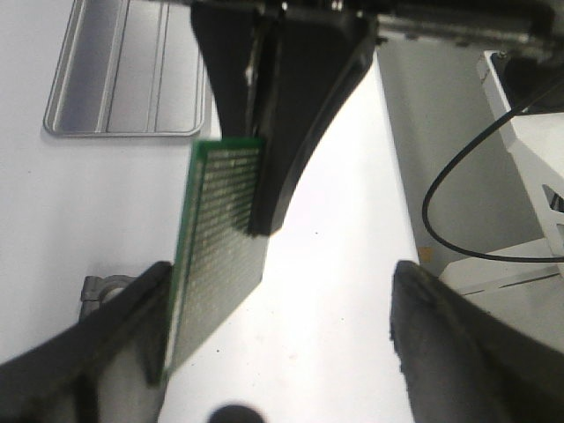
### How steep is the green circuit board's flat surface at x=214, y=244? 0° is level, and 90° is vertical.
83 degrees

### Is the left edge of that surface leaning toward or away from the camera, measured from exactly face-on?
toward

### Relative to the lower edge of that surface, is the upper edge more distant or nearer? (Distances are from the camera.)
nearer

